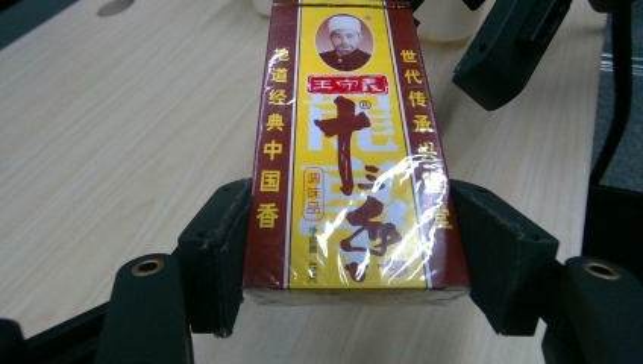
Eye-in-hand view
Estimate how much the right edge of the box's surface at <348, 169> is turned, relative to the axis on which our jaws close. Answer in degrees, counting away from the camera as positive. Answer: 1
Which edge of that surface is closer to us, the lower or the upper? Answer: lower
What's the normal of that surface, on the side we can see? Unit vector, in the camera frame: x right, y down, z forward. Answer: x=0.02, y=-0.46, z=-0.89
